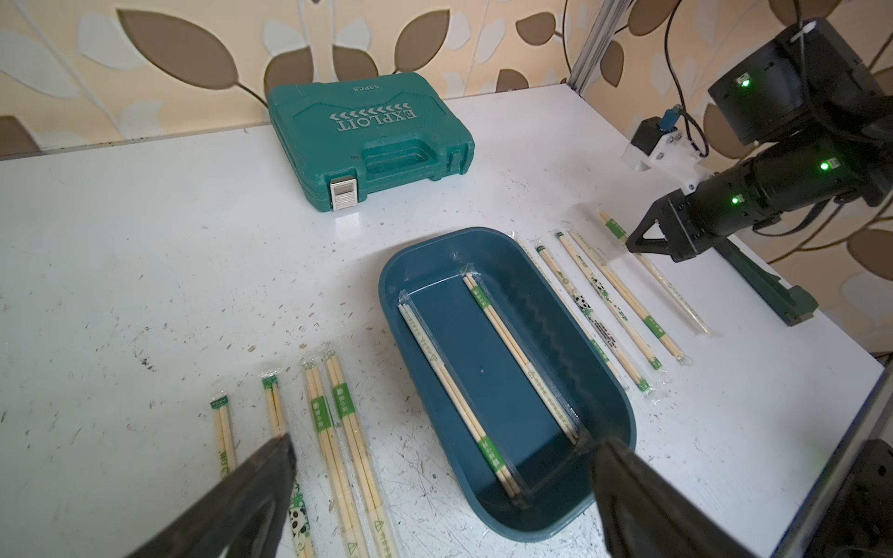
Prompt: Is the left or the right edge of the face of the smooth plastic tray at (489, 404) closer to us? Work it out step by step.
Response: Normal (right, down, forward): x=0.19, y=-0.54, z=-0.82
Result: the left edge

